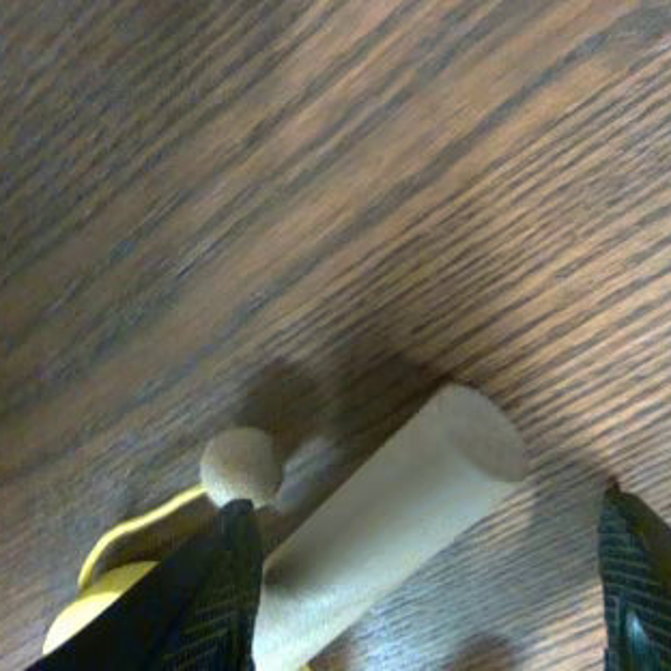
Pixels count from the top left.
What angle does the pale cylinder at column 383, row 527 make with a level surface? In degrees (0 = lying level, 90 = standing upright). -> 3 degrees
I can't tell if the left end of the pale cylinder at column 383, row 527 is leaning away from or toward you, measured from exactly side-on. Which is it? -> away from me
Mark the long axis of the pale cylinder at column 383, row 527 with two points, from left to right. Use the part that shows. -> column 247, row 651 and column 504, row 416
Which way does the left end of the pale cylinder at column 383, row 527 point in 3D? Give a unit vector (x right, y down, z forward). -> [-0.58, 0.66, 0.48]
